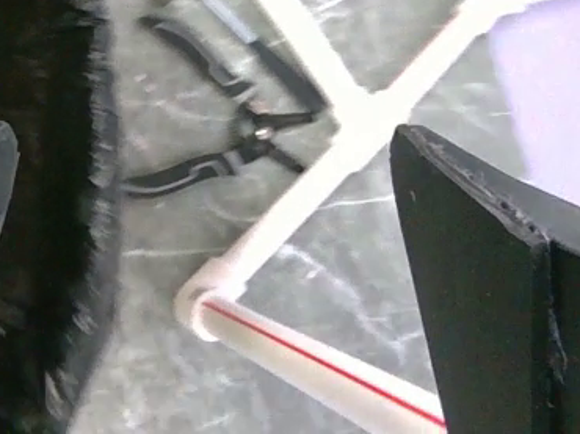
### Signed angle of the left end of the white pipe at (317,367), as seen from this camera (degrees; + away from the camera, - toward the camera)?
57

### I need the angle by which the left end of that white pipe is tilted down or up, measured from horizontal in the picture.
Up by 25 degrees

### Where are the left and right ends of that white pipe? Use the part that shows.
(200,311) and (446,428)

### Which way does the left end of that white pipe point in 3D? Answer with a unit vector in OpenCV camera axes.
x=-0.51, y=-0.06, z=0.86

